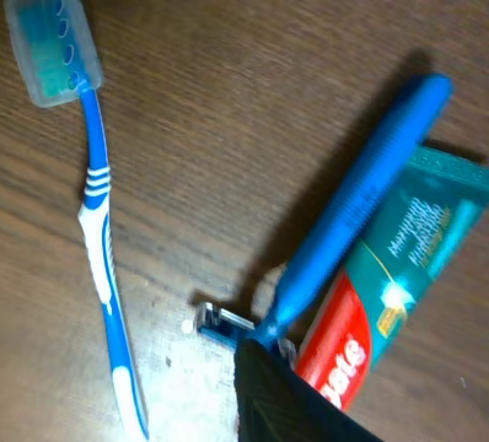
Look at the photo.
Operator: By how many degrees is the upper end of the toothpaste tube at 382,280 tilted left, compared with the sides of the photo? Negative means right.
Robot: -33
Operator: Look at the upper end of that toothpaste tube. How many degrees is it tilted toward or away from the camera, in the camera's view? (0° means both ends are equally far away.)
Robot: 4 deg toward
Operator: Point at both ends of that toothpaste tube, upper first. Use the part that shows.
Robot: 463,158 and 311,389
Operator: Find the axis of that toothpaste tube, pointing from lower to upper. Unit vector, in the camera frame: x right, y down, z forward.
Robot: x=0.45, y=-0.89, z=-0.08
